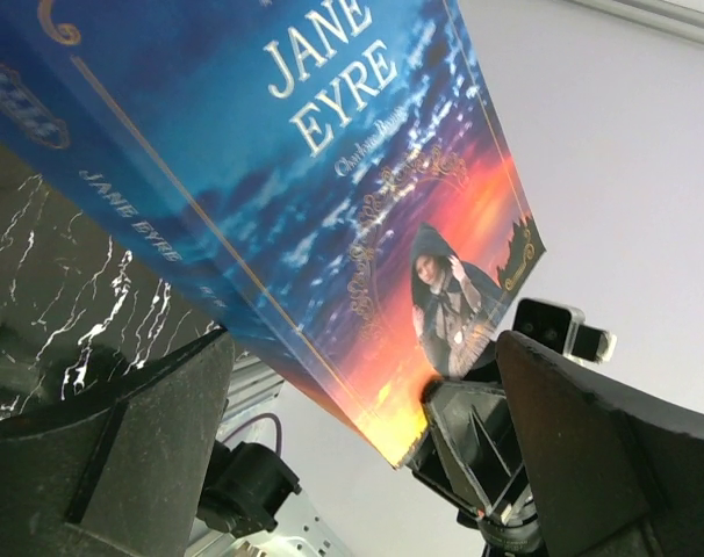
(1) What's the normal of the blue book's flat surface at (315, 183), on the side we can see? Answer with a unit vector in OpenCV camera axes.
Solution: [0.70, 0.22, -0.68]
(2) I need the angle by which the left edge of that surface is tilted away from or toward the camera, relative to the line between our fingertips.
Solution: toward by 47 degrees
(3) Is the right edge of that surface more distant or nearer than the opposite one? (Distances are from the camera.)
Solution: more distant
